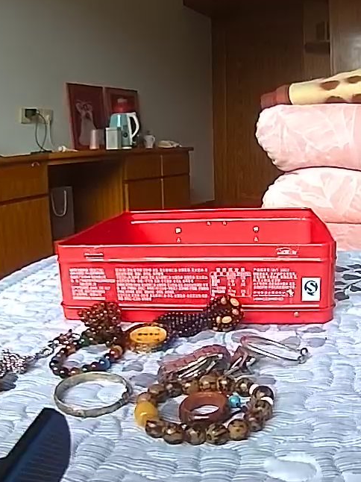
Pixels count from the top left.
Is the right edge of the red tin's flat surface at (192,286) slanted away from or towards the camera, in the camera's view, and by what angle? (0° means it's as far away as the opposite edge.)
Towards the camera by 9°
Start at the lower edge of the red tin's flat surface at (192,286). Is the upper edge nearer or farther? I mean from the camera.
Nearer
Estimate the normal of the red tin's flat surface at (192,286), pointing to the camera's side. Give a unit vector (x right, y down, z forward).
x=-0.18, y=0.16, z=-0.97
